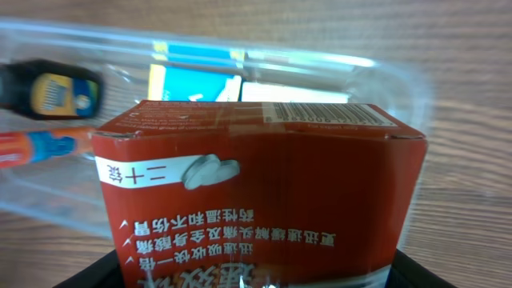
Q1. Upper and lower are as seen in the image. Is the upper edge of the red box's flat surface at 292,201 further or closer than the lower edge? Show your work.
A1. Normal (right, down, forward): [-0.02, 0.33, -0.94]
Result: Closer.

